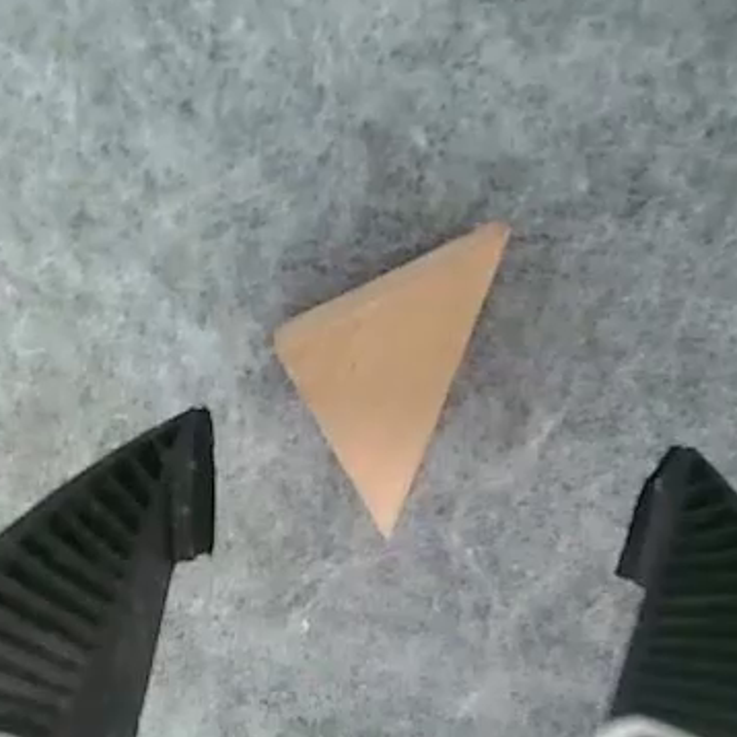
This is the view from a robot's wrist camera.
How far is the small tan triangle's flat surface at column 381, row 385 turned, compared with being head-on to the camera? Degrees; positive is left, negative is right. -8
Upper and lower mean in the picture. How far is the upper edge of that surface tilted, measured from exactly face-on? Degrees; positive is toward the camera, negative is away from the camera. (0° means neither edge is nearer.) 24
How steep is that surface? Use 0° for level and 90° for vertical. 1°
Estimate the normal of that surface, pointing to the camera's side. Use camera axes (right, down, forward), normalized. [0.11, 0.38, -0.92]
